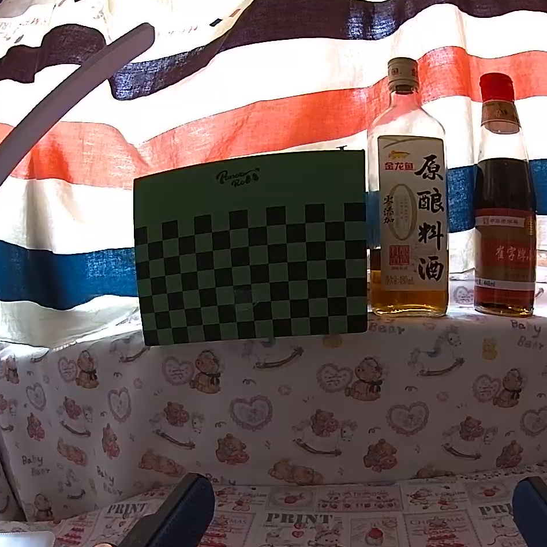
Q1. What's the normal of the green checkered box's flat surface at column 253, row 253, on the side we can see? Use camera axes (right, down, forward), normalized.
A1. x=-0.14, y=0.07, z=-0.99

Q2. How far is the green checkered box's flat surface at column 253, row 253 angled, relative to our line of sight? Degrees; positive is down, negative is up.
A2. 1

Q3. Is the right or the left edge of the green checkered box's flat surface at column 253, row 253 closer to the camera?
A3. right

